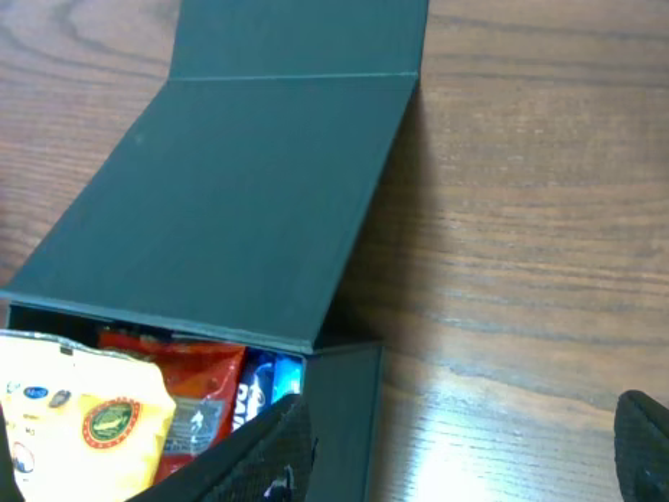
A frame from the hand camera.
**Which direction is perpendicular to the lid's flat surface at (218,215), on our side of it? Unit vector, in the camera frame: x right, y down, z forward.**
x=-0.40, y=-0.53, z=-0.75

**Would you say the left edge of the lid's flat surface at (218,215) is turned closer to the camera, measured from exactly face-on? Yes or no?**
no

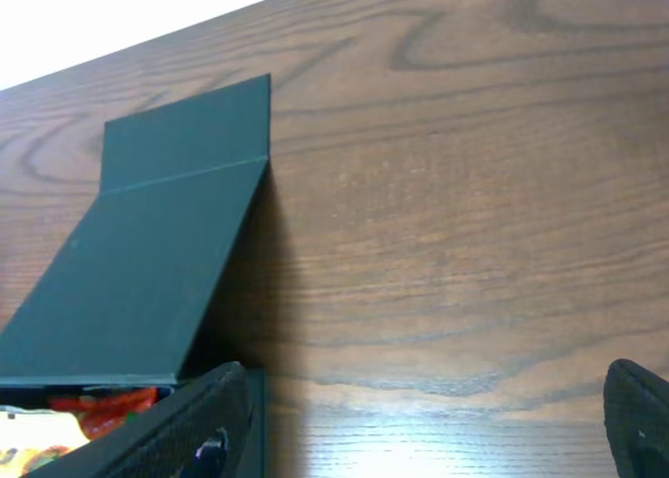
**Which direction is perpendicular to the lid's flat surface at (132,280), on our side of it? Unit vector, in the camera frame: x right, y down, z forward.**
x=-0.48, y=-0.56, z=-0.68

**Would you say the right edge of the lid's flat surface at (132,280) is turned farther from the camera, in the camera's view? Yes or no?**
no

